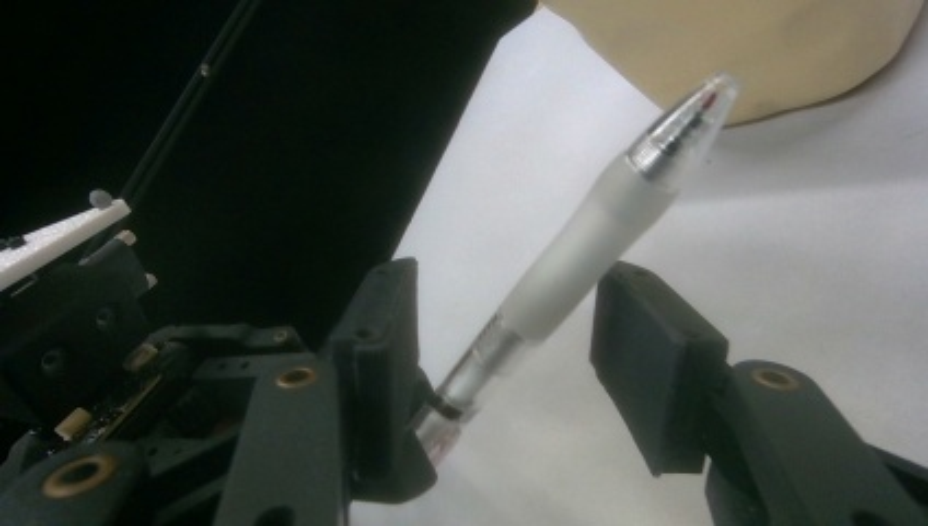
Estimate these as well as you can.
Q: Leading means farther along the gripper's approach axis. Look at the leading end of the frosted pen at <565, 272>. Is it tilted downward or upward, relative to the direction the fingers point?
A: down
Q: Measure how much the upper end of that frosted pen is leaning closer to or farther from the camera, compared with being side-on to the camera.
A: closer by 38°
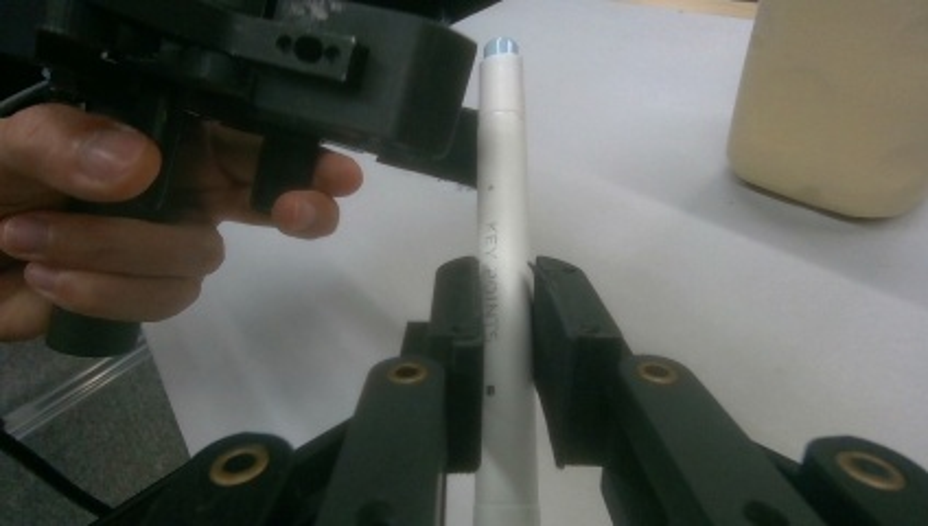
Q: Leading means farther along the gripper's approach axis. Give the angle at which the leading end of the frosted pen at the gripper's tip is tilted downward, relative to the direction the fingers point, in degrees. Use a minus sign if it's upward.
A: -52
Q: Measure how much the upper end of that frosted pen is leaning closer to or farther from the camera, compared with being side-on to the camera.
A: farther by 23°
